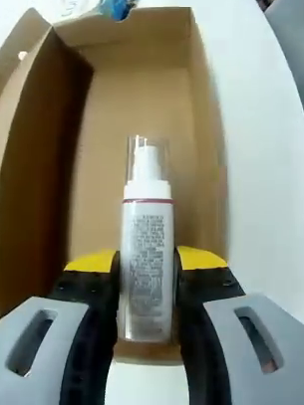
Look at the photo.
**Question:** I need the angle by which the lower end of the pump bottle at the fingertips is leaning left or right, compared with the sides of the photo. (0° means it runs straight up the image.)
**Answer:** 0 deg

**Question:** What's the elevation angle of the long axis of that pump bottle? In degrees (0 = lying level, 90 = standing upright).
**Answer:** 11 deg

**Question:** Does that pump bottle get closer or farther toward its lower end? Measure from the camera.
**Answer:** Closer

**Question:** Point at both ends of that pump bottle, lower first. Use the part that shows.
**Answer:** 145,344 and 146,136

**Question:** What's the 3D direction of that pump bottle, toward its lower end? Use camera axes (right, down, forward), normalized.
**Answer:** x=0.01, y=0.95, z=-0.30

